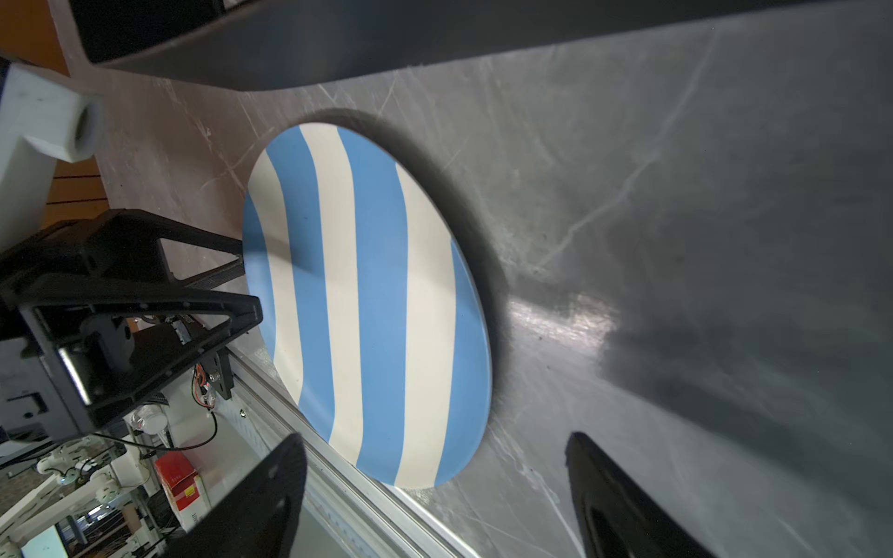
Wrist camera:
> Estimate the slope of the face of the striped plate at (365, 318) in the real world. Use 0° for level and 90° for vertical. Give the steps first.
Normal (right, down, forward): (-0.55, 0.29, -0.78)
Up: (-0.54, 0.30, -0.79)
Result: 0 degrees
